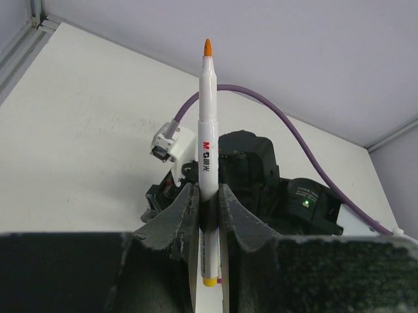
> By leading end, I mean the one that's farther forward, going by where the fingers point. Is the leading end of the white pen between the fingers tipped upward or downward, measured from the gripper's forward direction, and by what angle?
Up by 53°.
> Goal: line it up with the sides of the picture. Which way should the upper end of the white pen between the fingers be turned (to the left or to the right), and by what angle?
0°.
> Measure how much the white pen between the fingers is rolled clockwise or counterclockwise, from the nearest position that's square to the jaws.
0°.
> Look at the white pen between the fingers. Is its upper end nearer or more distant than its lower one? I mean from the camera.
Nearer.
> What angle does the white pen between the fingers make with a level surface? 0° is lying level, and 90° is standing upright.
41°.
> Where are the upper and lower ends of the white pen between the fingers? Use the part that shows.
(207, 39) and (209, 286)
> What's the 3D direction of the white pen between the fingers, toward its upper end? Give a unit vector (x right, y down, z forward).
x=0.00, y=-0.98, z=-0.21
